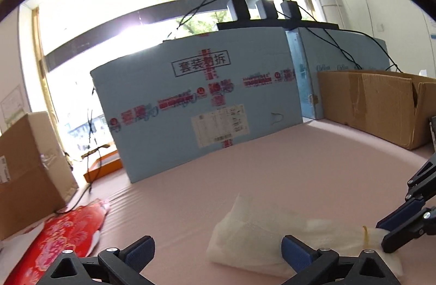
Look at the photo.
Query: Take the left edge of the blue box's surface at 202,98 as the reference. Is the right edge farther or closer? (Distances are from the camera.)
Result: farther
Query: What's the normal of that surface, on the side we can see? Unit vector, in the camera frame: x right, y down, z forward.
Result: [0.29, 0.17, -0.94]
